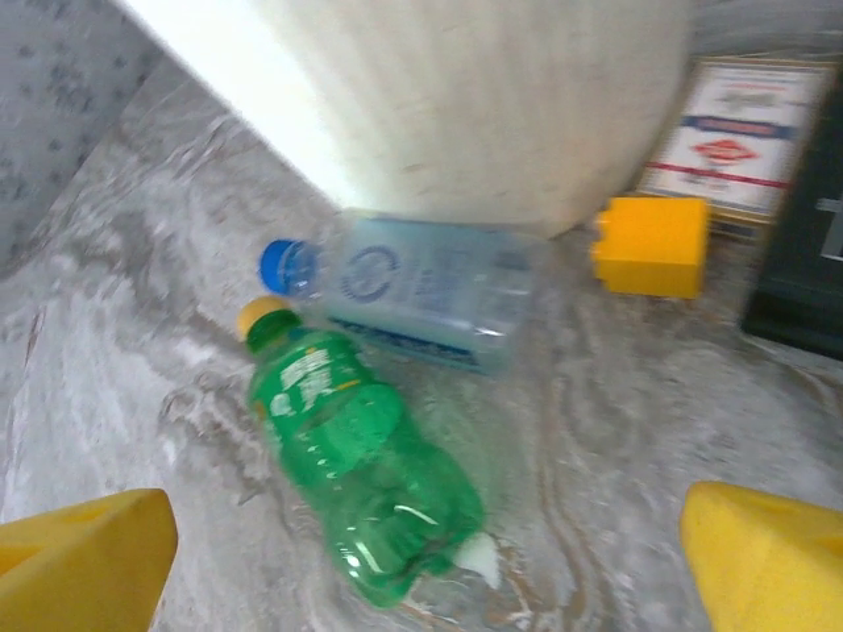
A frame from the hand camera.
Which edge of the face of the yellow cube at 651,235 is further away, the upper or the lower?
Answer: Upper
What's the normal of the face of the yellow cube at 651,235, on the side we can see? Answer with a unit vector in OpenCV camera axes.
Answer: (-0.42, -0.36, -0.83)
